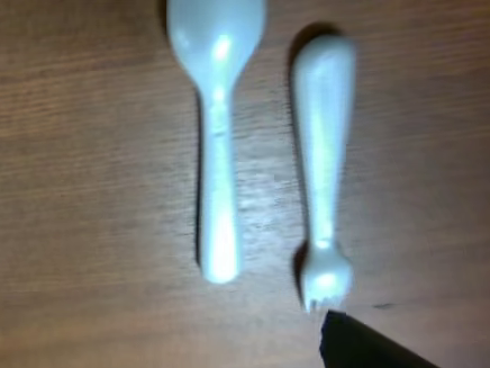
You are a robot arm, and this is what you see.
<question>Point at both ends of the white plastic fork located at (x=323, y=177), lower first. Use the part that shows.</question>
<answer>(x=323, y=313) and (x=323, y=36)</answer>
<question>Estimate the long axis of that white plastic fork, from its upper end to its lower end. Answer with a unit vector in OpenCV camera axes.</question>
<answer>[0.11, 0.83, 0.54]</answer>
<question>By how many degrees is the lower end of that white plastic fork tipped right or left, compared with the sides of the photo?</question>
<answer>0°</answer>
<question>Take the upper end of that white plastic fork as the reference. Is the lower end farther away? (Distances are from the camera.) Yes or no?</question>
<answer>Yes</answer>
